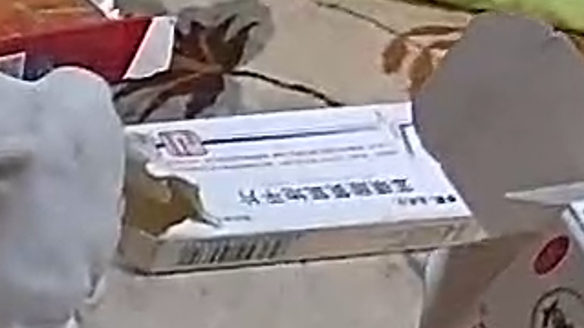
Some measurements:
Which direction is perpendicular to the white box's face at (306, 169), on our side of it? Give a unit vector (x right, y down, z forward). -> x=0.26, y=-0.79, z=-0.55
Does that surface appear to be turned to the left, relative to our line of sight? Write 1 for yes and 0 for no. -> 0
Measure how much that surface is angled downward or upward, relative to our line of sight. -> 55° up
